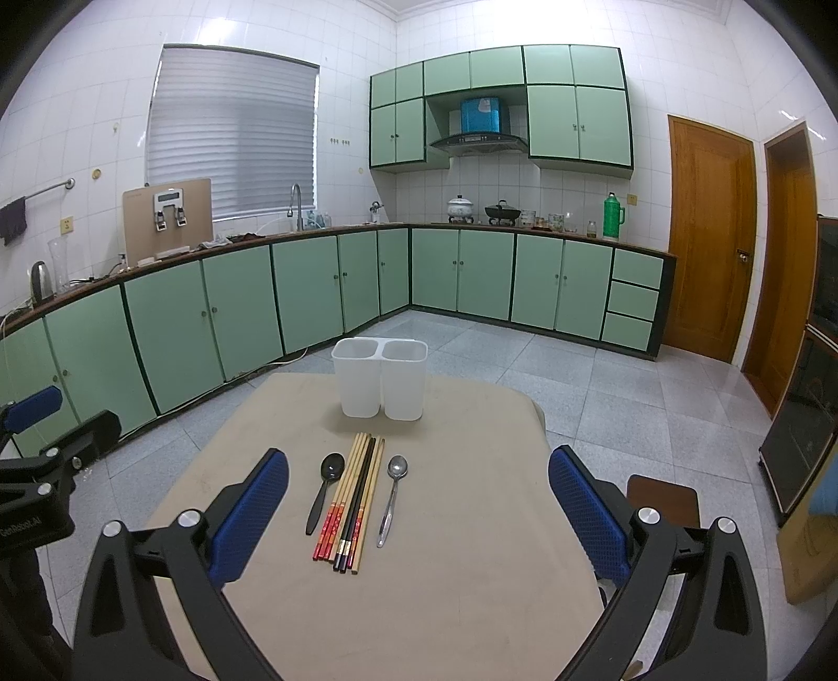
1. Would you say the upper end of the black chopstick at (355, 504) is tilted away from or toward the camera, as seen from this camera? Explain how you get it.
Ends: upper (373, 437); lower (337, 571)
Axis, lower to upper (right, down, forward): [0.05, -0.36, 0.93]
Result: away from the camera
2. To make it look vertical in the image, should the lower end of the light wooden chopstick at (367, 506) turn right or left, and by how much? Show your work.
Ends: lower (353, 573); upper (382, 438)
Result: turn it right by 12°
